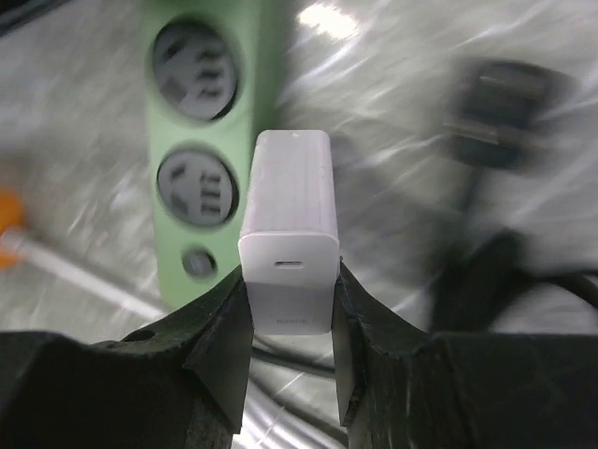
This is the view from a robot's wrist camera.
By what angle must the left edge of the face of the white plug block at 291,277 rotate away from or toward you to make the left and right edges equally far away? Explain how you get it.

Normal (right, down, forward): [-0.02, 0.65, -0.76]
Result: turn it 3 degrees toward me

